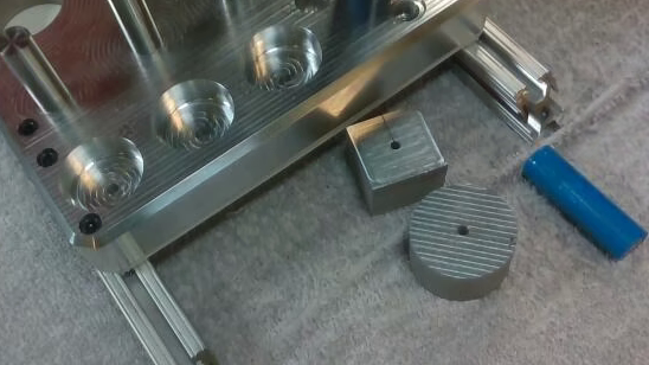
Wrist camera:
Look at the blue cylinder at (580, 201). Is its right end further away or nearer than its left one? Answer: nearer
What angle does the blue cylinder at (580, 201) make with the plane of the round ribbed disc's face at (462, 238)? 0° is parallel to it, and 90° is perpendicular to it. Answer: 1 deg
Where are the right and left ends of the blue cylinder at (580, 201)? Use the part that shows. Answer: (632, 249) and (531, 155)
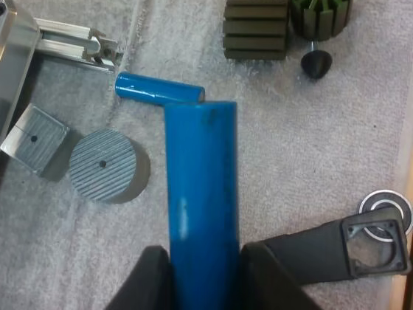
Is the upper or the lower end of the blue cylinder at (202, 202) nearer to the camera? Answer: upper
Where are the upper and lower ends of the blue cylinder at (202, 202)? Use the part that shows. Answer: (200, 102) and (203, 309)
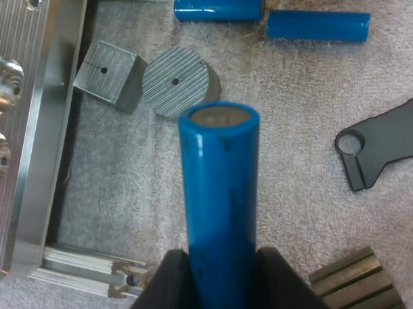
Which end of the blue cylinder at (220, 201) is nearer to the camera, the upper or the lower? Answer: upper
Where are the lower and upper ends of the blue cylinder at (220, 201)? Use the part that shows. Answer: (223, 308) and (217, 101)
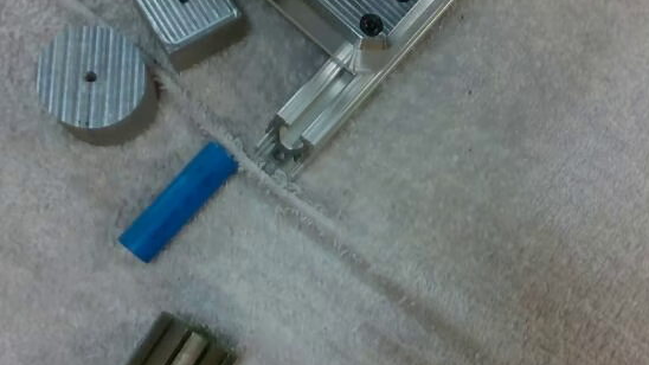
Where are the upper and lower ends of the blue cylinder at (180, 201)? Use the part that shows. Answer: (227, 151) and (132, 252)
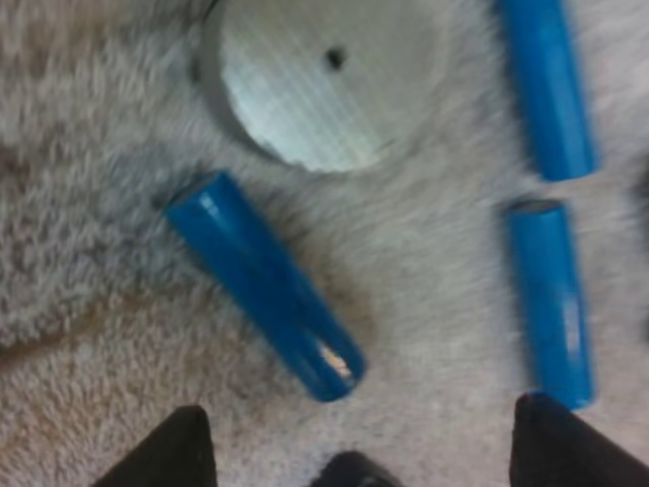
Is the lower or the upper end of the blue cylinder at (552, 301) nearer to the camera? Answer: upper
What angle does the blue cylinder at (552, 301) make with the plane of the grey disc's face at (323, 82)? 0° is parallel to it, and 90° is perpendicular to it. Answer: 1 deg
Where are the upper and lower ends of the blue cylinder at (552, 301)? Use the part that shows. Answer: (531, 200) and (574, 408)
